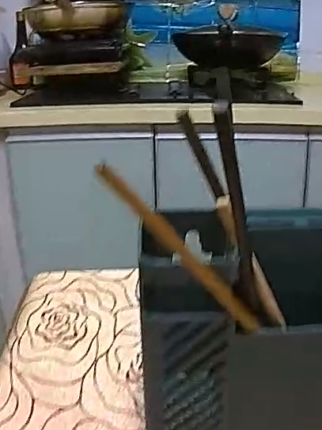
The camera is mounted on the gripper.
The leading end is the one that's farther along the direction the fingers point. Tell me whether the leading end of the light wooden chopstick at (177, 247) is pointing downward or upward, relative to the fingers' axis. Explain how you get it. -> Ends: lower (257, 330); upper (98, 163)
Axis, upper to lower (right, down, forward): [0.57, 0.61, 0.55]
Fingers: [-0.03, -0.25, 0.97]
Result: downward
